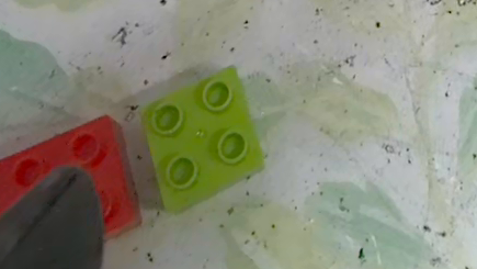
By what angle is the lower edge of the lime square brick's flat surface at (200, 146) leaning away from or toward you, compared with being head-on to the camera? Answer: 3 degrees toward me.
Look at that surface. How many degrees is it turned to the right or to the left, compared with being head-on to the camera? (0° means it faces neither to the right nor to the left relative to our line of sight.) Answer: 7 degrees to the left.
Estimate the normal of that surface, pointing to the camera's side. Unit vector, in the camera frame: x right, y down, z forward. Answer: [-0.08, -0.06, -1.00]
